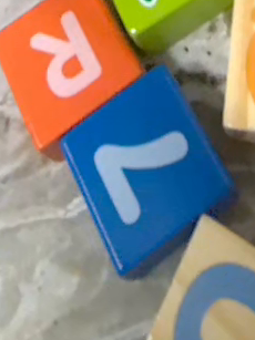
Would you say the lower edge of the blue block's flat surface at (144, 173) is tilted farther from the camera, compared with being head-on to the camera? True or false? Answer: false
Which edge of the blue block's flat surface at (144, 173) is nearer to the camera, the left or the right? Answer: the right edge
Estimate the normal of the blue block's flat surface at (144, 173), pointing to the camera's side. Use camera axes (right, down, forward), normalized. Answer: (-0.26, -0.16, -0.95)
